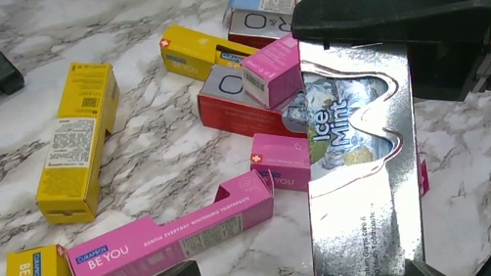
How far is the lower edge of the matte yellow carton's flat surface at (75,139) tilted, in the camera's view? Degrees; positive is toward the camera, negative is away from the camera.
41

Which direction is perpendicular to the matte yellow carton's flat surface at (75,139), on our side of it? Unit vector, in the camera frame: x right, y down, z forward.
(0.01, -0.64, -0.76)

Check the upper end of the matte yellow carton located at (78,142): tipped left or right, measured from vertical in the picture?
right

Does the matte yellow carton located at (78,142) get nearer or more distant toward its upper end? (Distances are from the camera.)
more distant

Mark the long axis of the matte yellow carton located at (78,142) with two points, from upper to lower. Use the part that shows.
(100,61) and (57,223)

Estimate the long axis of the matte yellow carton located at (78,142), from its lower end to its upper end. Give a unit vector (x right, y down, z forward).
(0.01, -0.75, 0.66)

